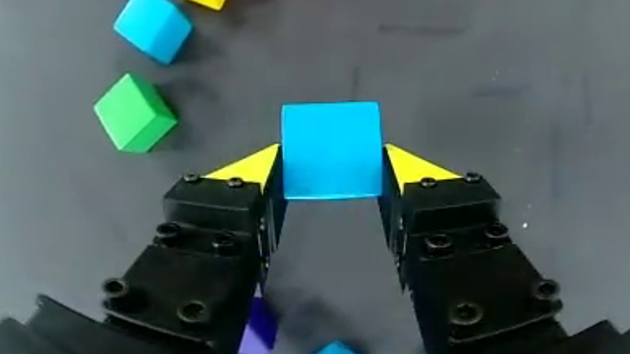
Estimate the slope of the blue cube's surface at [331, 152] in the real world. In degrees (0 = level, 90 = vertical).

3 degrees

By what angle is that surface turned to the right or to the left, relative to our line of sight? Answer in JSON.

{"direction": "none", "degrees": 0}

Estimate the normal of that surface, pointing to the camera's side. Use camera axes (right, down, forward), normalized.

[-0.05, 0.02, -1.00]

